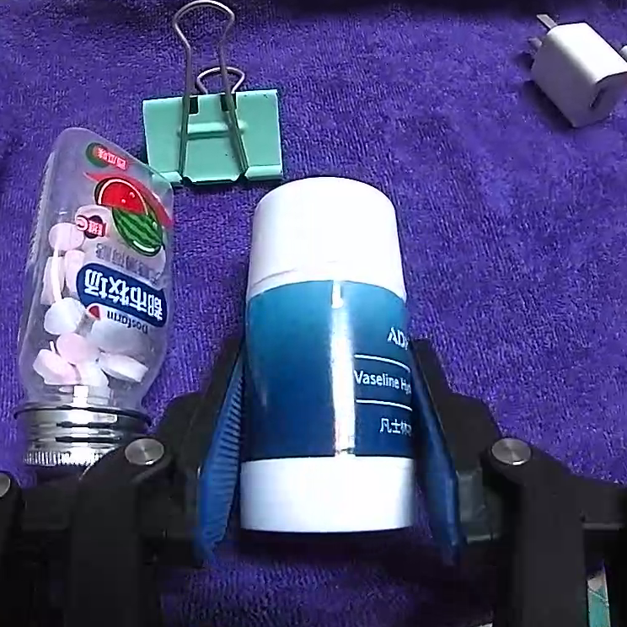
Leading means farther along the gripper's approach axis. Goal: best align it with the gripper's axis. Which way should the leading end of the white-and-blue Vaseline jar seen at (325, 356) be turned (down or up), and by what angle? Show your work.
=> Ends: upper (321, 177); lower (330, 533)
Axis, lower to upper (right, down, forward): [-0.01, -0.94, 0.35]
Fingers: [0.01, -0.43, 0.90]
Result: Turn it down by 44 degrees
